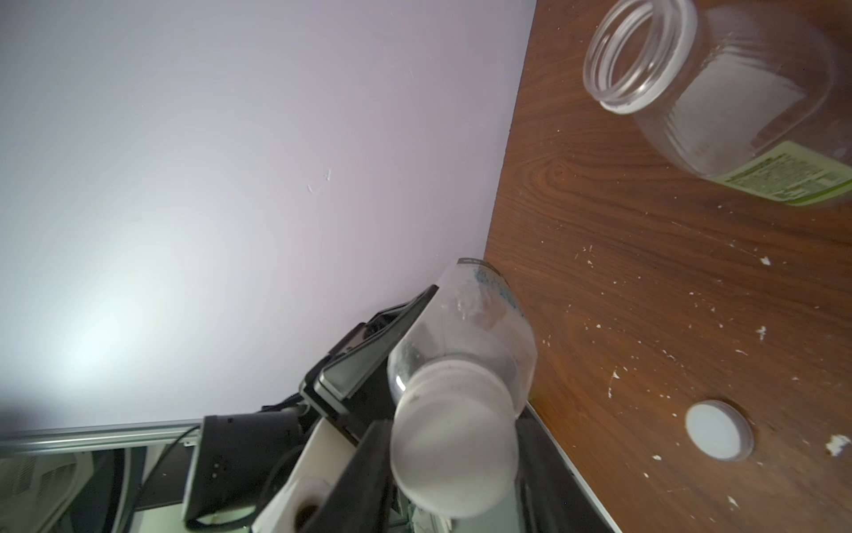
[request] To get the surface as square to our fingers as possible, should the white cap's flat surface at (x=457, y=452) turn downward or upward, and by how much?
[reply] Turn it downward by 28°.
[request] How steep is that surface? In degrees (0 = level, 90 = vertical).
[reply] 69°.
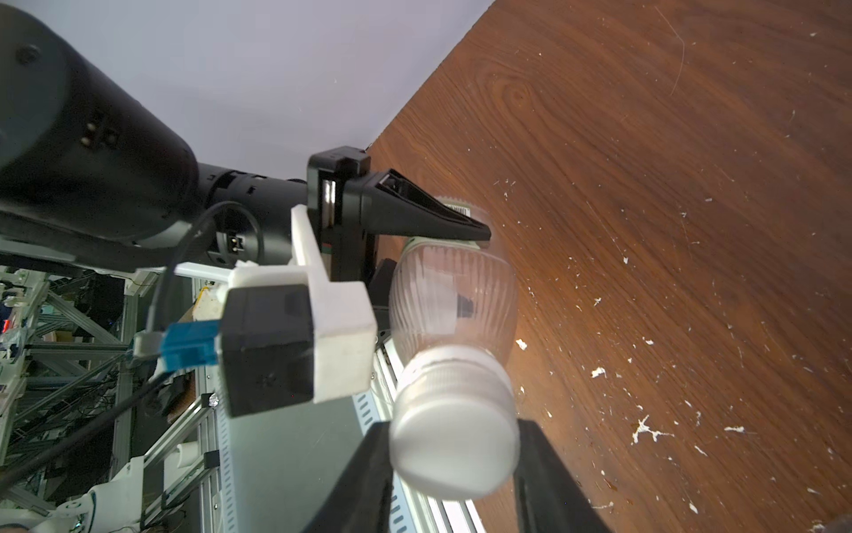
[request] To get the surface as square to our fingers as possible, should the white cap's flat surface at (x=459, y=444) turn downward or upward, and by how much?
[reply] Turn it downward by 14°.
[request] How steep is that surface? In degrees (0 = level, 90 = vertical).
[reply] 39°.
